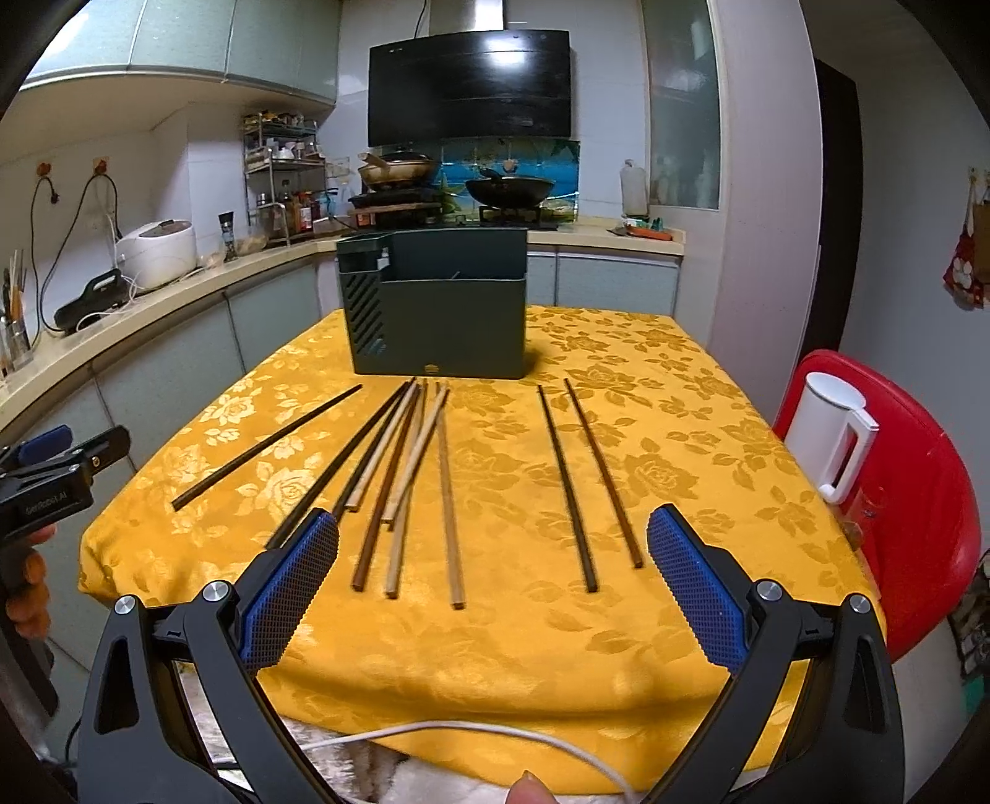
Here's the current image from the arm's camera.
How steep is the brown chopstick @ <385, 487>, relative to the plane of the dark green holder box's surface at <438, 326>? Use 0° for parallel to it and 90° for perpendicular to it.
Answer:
83°
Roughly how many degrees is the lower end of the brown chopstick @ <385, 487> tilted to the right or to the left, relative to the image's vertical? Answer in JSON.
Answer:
{"direction": "left", "degrees": 17}
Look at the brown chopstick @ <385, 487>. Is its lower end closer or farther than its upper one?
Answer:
closer
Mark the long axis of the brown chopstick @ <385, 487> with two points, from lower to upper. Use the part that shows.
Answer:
<355, 590> and <420, 384>
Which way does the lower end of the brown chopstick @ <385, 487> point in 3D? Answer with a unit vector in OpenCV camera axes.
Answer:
(0.01, 0.50, -0.87)
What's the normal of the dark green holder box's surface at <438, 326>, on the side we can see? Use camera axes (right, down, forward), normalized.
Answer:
(-0.12, 0.52, -0.85)
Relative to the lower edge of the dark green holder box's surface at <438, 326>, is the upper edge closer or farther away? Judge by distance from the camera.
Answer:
closer
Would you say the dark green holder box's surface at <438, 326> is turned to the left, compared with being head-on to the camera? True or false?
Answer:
true
